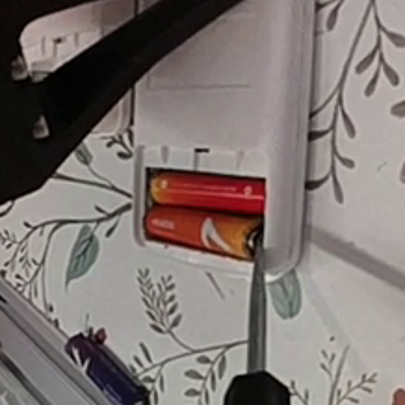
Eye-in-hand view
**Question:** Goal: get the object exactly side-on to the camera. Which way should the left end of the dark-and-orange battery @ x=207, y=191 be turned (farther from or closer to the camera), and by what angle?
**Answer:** Turn it closer to the camera by 42 deg.

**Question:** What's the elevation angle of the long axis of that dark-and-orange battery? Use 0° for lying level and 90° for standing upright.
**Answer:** 4 deg.

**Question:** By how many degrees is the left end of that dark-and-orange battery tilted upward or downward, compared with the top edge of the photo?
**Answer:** Up by 7 deg.

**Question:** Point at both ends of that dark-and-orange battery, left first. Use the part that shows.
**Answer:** x=148, y=185 and x=266, y=199

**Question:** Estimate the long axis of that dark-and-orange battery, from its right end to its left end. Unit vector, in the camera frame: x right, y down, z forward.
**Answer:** x=-0.74, y=-0.10, z=0.67

